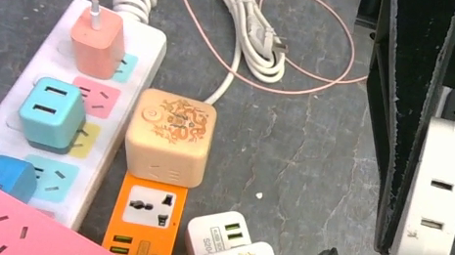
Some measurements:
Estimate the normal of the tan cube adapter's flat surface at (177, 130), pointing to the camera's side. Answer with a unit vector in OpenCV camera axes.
[0.15, -0.55, -0.82]
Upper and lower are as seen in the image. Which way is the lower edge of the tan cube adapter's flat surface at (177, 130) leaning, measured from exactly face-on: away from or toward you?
Toward.
